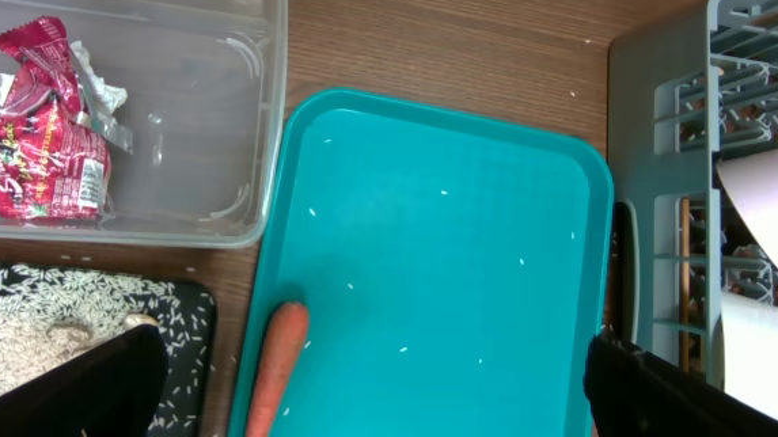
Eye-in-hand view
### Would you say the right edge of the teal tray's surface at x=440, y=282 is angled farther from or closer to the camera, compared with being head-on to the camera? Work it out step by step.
Normal (right, down, forward): x=0.22, y=-0.03, z=-0.98
Result: Farther.

